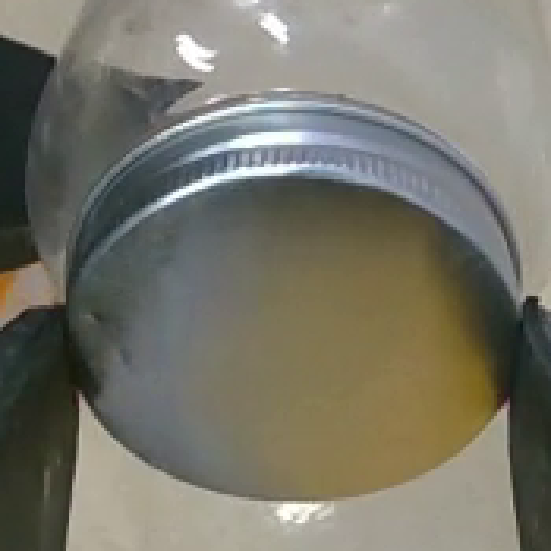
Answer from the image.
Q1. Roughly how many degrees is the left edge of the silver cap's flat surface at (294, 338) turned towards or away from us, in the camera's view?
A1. Towards us by 1°

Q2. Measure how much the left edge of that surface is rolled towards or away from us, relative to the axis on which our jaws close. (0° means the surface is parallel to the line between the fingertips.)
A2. Towards us by 1°

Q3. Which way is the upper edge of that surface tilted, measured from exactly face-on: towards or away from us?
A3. Towards us

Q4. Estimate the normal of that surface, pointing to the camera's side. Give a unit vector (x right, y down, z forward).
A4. (0.00, 0.58, -0.82)

